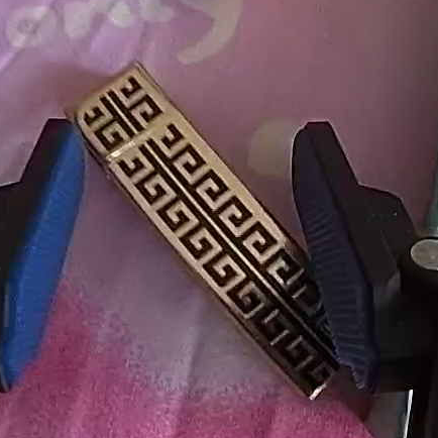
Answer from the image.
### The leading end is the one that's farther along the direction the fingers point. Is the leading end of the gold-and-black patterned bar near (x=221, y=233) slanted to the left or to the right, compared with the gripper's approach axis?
to the left

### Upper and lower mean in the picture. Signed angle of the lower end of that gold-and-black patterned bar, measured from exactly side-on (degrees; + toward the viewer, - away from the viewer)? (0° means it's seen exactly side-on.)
7

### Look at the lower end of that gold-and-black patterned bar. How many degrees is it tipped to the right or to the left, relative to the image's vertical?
38 deg to the right

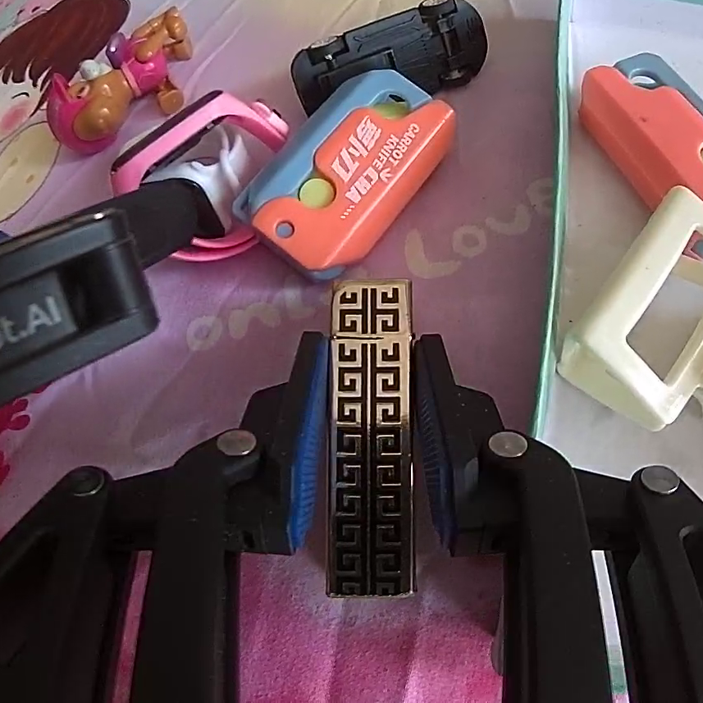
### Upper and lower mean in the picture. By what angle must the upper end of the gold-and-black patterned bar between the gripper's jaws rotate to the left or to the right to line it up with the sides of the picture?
turn it 1 deg to the right

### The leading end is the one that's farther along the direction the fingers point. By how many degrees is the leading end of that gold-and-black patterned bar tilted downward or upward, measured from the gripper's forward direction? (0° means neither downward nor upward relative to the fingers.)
49 deg upward

